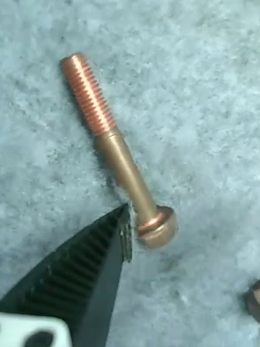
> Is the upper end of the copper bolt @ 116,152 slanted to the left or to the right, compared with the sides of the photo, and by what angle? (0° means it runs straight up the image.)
27° left
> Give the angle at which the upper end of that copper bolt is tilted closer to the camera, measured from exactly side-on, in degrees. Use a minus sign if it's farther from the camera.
12
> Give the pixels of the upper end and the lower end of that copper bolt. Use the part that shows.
67,56 and 163,244
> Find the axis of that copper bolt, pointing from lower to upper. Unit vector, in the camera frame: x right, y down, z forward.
x=-0.44, y=-0.86, z=-0.26
